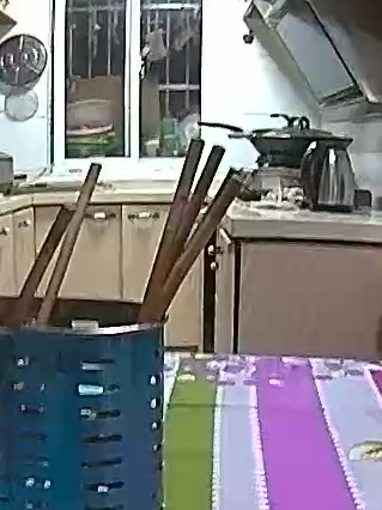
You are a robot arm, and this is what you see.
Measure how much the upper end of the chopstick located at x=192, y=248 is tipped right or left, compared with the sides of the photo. 32° right
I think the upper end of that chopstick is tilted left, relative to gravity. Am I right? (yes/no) no
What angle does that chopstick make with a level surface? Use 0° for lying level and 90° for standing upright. 59°
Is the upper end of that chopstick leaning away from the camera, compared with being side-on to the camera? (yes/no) no
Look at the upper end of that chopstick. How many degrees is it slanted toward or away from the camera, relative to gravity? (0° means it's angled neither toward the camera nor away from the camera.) 8° toward
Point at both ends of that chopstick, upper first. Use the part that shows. x=241, y=172 and x=145, y=326
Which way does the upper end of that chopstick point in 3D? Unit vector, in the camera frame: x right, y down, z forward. [0.51, -0.82, -0.25]
